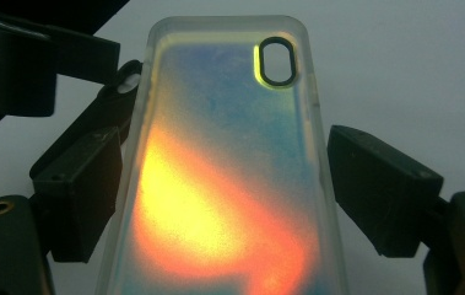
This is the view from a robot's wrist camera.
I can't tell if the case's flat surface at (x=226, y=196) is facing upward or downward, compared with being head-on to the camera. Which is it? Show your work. Normal (right, down, forward): [0.03, -0.37, -0.93]
Result: Upward.
